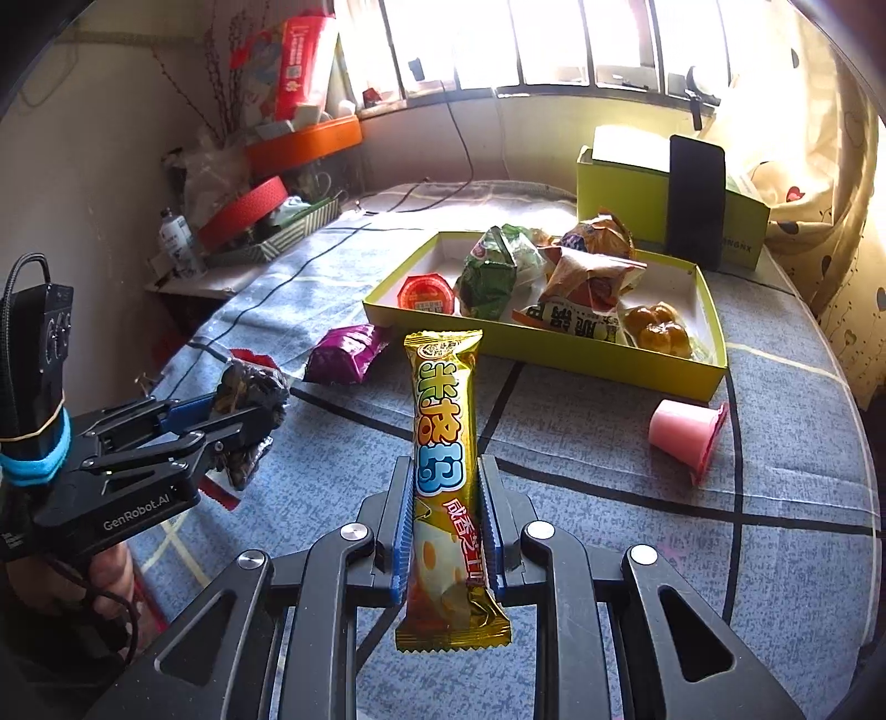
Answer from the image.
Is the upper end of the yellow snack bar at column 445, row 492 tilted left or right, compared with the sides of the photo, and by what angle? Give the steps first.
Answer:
Ends: upper column 439, row 331; lower column 451, row 650
Result: 2° left.
